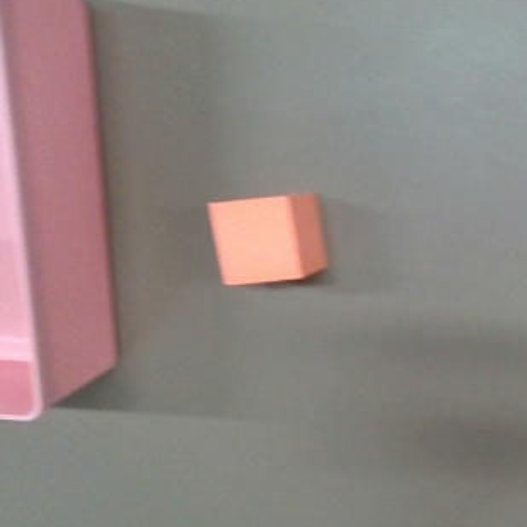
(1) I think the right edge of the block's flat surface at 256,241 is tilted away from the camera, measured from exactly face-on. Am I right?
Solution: no
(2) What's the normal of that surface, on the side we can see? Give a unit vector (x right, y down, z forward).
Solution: [-0.36, 0.12, -0.92]
